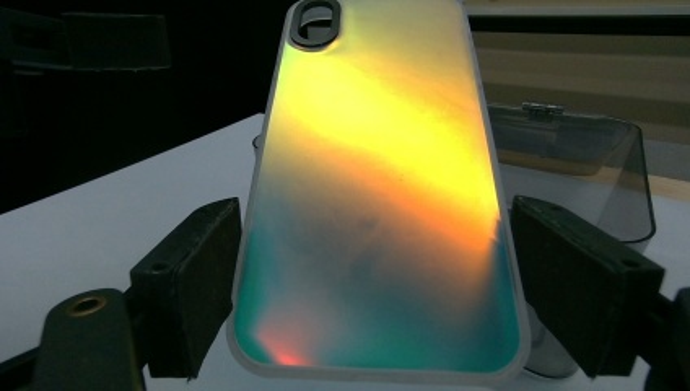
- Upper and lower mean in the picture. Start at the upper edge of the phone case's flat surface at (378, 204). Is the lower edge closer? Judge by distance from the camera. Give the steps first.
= Normal (right, down, forward): x=-0.03, y=-0.43, z=-0.90
Result: yes
